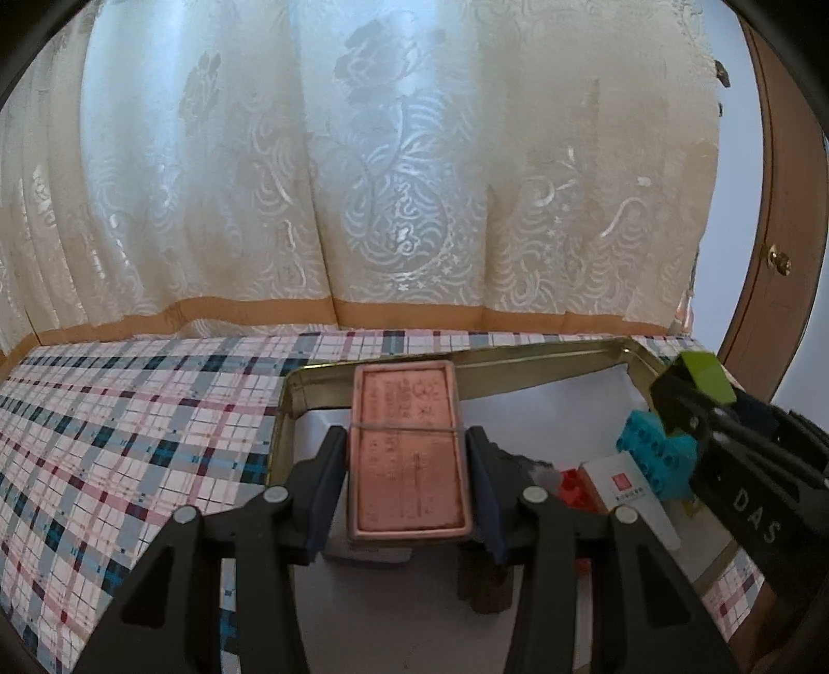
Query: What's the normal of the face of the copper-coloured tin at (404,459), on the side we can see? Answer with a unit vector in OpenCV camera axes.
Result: x=-0.02, y=-0.71, z=-0.70
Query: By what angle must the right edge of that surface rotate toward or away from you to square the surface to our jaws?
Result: Turn it away from me by 3 degrees
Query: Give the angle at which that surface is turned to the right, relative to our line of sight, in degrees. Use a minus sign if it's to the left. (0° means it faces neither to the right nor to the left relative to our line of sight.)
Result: -3
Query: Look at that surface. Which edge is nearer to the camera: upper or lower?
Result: The lower edge
